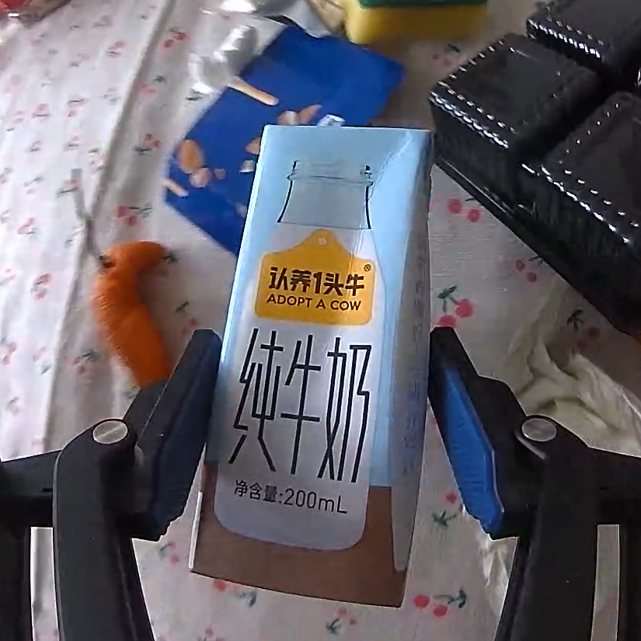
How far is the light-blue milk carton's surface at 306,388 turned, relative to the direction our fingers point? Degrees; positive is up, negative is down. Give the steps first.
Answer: Normal (right, down, forward): [-0.11, -0.23, -0.97]
Fingers: [0.01, -0.45, 0.89]
Result: 41
